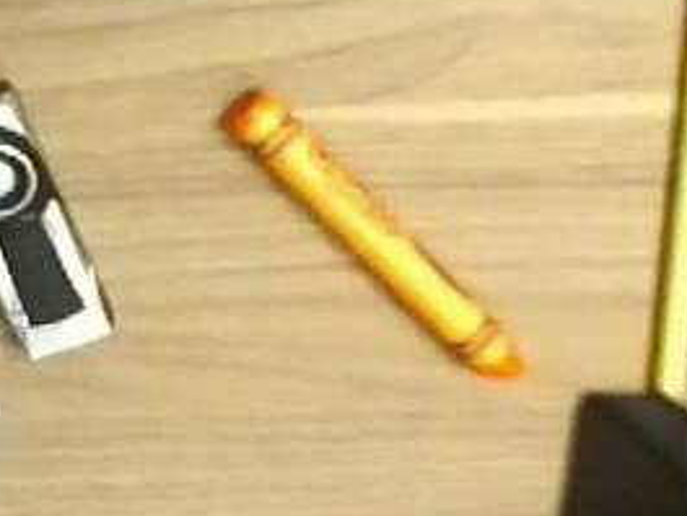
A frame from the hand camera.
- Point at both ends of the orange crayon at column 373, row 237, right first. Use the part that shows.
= column 516, row 379 and column 236, row 100
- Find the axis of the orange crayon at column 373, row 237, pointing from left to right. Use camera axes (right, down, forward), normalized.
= x=0.63, y=0.66, z=0.40
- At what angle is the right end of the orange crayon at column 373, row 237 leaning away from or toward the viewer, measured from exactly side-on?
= 24° away from the viewer
